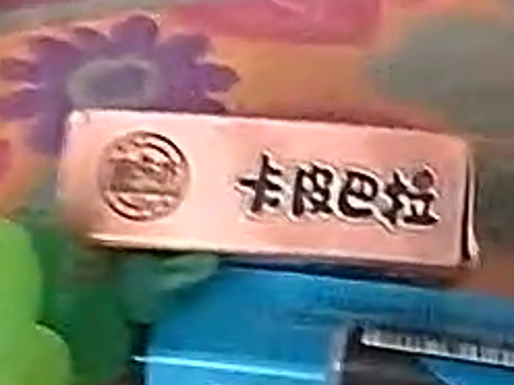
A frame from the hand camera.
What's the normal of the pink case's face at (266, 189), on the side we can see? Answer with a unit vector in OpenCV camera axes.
(-0.06, -0.12, -0.99)
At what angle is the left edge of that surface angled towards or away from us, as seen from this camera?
3° away from us
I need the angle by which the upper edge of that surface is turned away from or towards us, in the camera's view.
7° away from us
